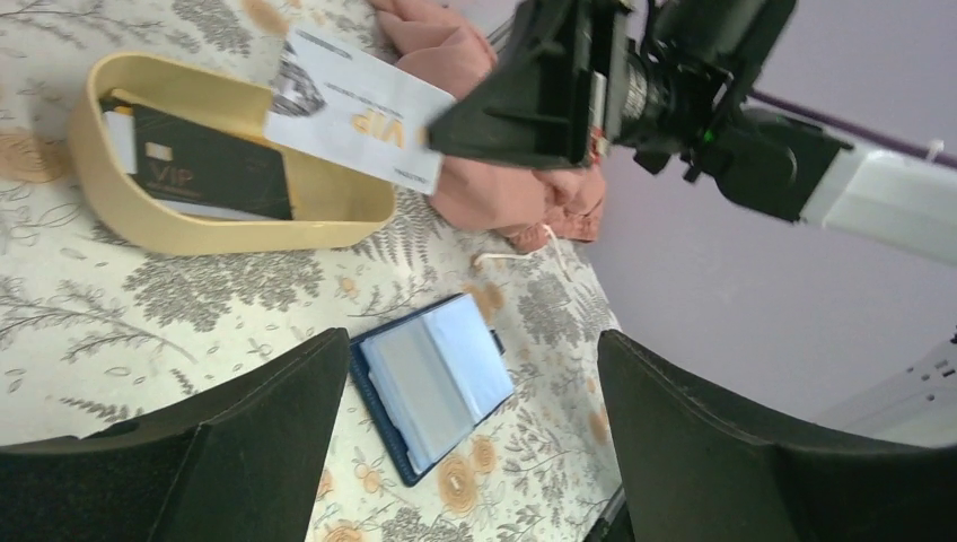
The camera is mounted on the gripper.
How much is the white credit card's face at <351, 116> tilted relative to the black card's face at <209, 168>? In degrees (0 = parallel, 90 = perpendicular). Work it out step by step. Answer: Normal (right, down, forward): [0.54, 0.14, -0.83]
Other normal: [0.76, -0.41, -0.51]
Result: 39 degrees
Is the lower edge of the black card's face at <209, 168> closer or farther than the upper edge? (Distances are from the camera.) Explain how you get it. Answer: Normal (right, down, forward): [0.76, -0.41, -0.51]
Result: Closer
